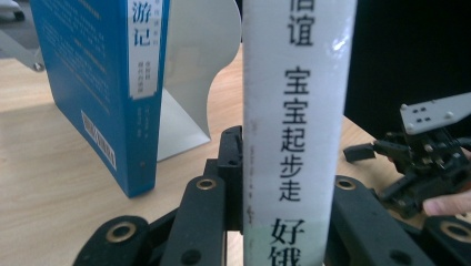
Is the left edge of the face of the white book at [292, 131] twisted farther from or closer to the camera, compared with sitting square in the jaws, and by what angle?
4° farther from the camera.

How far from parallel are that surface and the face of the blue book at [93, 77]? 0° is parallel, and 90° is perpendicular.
38°.

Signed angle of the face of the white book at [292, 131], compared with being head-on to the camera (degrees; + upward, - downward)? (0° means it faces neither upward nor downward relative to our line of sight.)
-19

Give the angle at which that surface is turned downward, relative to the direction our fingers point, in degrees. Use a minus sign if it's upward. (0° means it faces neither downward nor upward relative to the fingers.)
2

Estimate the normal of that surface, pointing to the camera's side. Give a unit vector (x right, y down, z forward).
(-0.07, 0.33, -0.94)

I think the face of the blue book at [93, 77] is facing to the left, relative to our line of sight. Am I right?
Yes.

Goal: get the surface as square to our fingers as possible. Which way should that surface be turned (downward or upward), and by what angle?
Turn it 10° upward.

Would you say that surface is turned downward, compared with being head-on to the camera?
Yes.

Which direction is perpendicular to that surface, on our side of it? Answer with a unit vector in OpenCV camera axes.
(-0.66, 0.35, -0.67)

